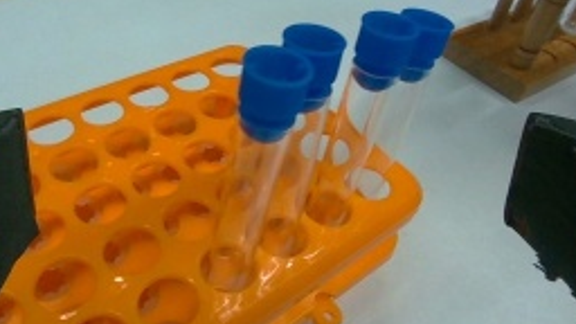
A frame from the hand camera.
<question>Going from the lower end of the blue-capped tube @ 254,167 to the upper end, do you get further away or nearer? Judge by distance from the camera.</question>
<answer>Nearer.</answer>
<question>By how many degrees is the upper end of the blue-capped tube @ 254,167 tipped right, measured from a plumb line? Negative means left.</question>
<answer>3</answer>
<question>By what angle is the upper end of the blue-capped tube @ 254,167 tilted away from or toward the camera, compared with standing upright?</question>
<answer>Toward by 1°.</answer>
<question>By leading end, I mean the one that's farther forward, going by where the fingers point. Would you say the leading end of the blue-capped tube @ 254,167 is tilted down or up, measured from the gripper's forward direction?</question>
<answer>Down.</answer>
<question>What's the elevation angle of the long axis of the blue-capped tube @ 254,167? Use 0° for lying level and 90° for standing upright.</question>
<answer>87°.</answer>
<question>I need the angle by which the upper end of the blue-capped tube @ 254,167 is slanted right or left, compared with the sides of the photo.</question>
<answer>Right by 14°.</answer>
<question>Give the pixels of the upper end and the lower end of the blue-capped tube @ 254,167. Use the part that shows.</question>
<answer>284,48 and 223,290</answer>
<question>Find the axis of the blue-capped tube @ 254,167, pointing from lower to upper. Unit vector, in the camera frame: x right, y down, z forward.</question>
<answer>[0.21, -0.67, -0.71]</answer>
